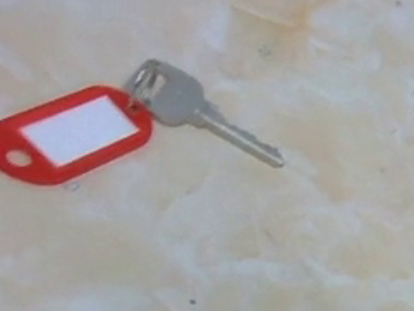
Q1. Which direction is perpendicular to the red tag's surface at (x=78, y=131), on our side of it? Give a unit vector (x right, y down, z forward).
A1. x=0.26, y=-0.53, z=-0.81

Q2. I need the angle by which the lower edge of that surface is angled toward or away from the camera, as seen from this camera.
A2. toward by 33 deg

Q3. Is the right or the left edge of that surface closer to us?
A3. left

